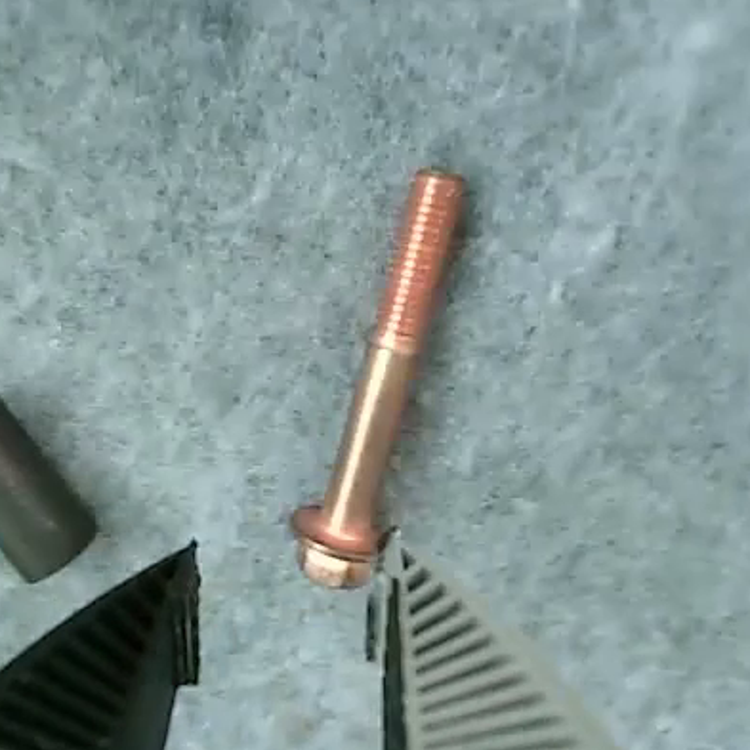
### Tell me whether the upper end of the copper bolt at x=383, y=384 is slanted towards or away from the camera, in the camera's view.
Towards

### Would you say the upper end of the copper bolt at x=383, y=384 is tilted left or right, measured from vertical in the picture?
Right

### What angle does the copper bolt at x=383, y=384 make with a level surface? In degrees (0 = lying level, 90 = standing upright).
4 degrees

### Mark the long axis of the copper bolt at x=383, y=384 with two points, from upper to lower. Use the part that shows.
x=448, y=173 and x=322, y=584

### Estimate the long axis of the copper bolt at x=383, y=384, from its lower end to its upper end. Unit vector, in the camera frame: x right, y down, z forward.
(0.27, -0.93, -0.23)

